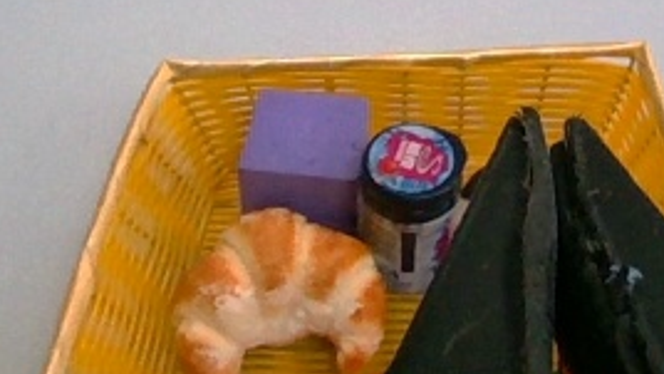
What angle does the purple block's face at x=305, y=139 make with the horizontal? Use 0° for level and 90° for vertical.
2°
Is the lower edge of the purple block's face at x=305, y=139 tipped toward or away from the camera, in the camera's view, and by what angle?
44° toward the camera
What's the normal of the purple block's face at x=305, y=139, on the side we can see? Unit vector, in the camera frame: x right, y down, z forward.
(-0.06, -0.66, -0.75)
